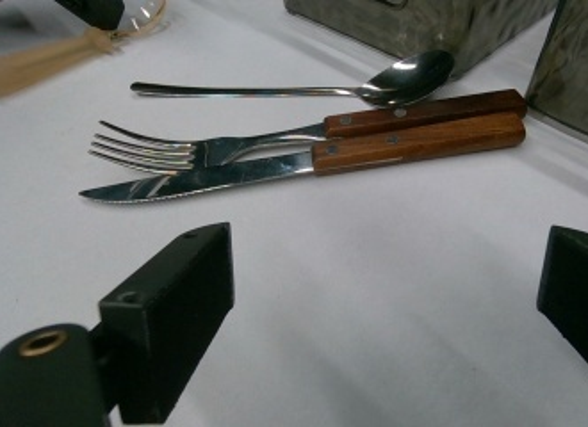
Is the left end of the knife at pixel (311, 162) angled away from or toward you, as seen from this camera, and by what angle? away from me by 5 deg
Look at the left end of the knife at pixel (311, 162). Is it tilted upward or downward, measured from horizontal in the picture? downward
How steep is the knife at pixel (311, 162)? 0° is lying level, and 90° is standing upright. 2 deg
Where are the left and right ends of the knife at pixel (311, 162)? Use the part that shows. (83, 202) and (524, 125)
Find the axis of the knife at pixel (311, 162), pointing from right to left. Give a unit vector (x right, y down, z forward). (-0.98, 0.17, 0.13)
